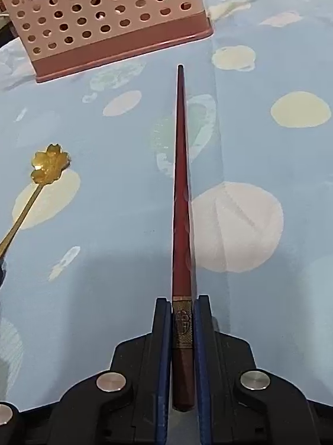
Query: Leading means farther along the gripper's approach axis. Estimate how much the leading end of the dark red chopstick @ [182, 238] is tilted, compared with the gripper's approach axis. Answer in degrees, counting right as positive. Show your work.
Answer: Ends: upper [180, 64]; lower [185, 412]
Axis, lower to upper (right, down, forward): [0.02, -0.71, 0.70]
Fingers: [0.04, -0.26, 0.96]
Result: -1
